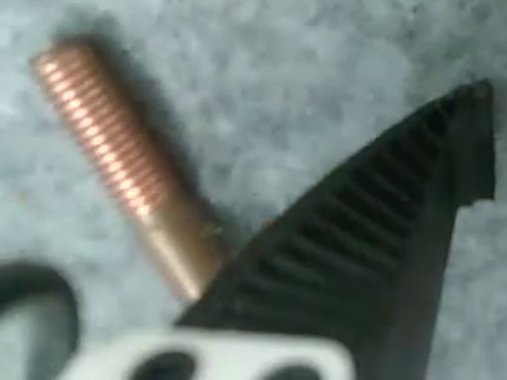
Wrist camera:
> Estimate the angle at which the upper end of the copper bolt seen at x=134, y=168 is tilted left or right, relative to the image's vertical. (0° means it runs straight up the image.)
32° left
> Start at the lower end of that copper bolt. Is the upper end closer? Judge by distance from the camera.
yes
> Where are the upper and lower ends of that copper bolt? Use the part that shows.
x=59, y=44 and x=209, y=289
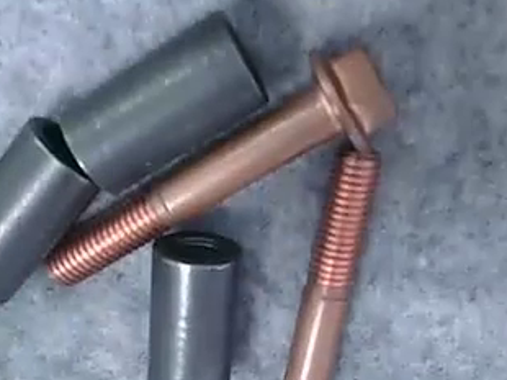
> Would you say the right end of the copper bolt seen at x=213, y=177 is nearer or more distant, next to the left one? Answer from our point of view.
nearer
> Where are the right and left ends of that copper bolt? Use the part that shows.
x=382, y=79 and x=49, y=271
